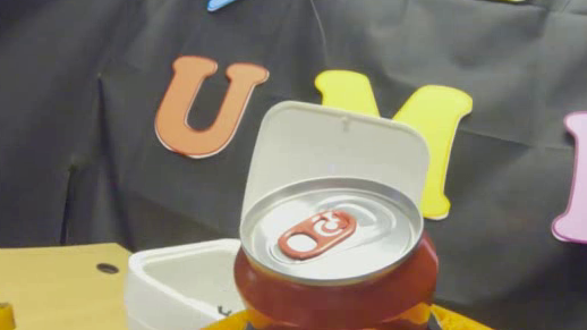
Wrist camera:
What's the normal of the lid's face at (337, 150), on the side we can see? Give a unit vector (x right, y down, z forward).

x=-0.42, y=0.10, z=-0.90

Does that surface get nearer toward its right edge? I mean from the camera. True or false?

true

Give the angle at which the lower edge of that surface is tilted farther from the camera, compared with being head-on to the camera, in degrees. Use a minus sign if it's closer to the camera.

4

